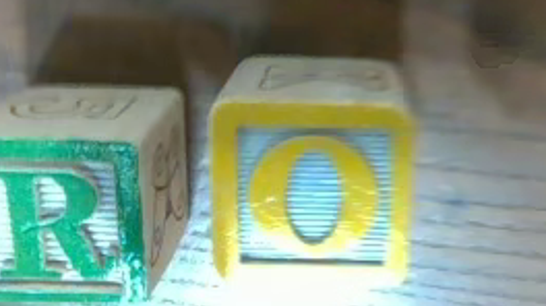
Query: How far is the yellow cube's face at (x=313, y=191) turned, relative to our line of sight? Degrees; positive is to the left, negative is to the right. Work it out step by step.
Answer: Normal (right, down, forward): x=-0.10, y=0.30, z=-0.95
Result: 3
